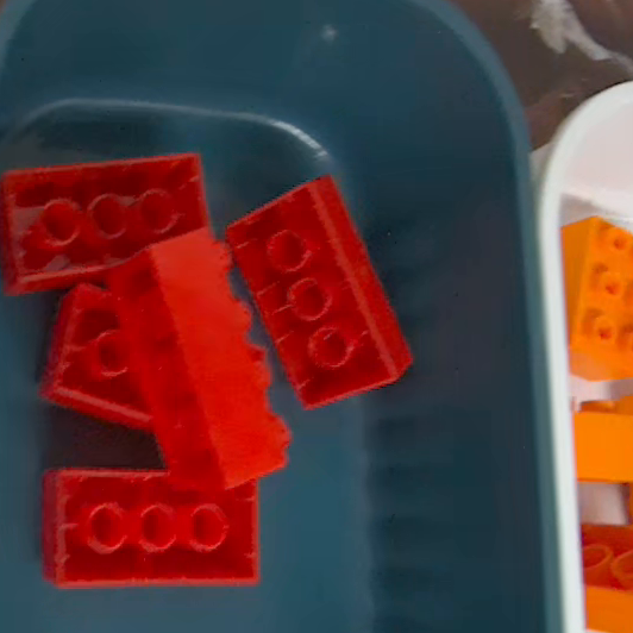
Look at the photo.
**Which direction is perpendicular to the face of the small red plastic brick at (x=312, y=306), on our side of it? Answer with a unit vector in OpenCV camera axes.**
[-0.31, 0.19, -0.93]

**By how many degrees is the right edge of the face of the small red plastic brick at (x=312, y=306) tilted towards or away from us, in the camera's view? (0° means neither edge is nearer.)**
19° towards.

